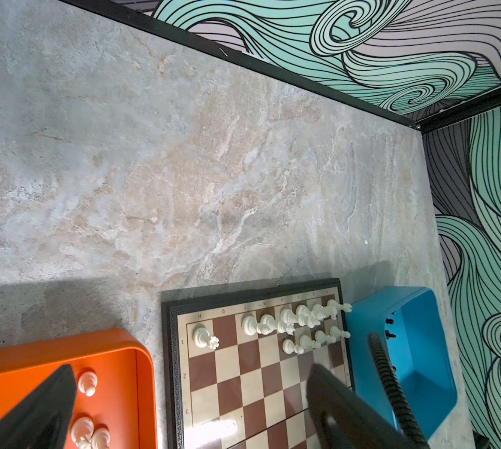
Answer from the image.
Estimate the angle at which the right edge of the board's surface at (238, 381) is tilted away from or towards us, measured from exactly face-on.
39 degrees away

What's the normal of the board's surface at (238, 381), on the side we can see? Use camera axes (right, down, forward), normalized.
(0.65, -0.16, -0.74)

